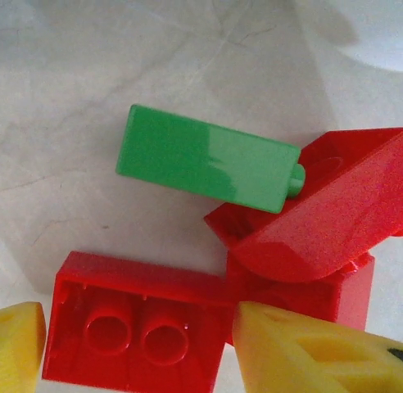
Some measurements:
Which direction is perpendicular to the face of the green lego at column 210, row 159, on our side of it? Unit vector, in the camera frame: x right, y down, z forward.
x=0.19, y=0.16, z=-0.97
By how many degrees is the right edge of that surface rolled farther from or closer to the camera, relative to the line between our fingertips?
1° closer to the camera
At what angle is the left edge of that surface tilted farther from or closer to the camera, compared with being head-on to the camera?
12° closer to the camera
